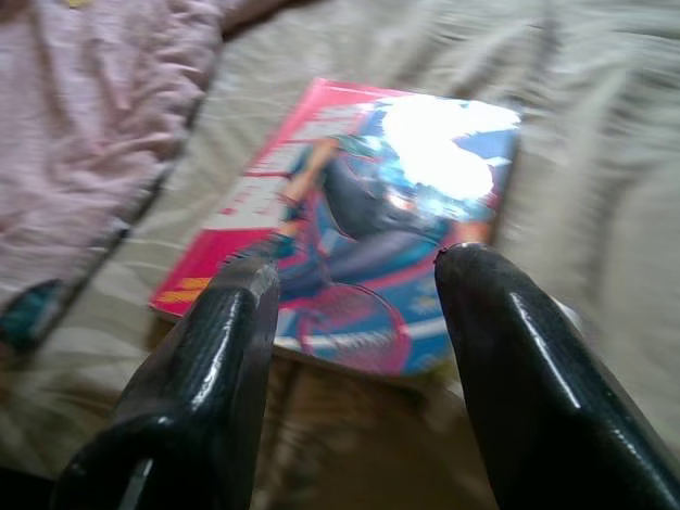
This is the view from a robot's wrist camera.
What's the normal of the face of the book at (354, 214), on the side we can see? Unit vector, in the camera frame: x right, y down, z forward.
(-0.13, -0.62, -0.77)
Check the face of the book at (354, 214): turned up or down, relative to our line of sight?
Up
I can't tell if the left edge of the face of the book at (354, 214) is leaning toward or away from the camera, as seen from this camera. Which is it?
Away
